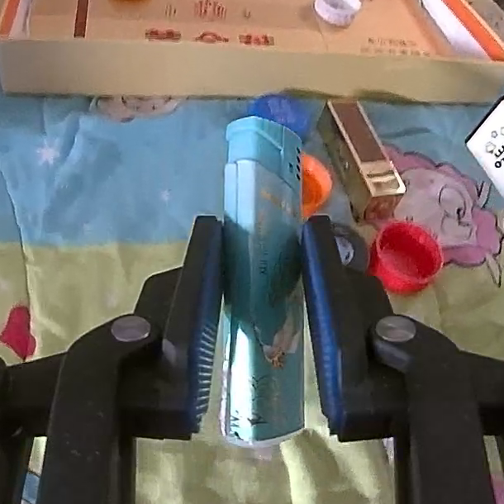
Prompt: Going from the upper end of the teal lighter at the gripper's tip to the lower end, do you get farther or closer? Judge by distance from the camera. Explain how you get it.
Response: Ends: lower <265, 446>; upper <259, 116>
Axis, upper to lower (right, down, forward): (0.01, 0.97, -0.24)
Result: Closer

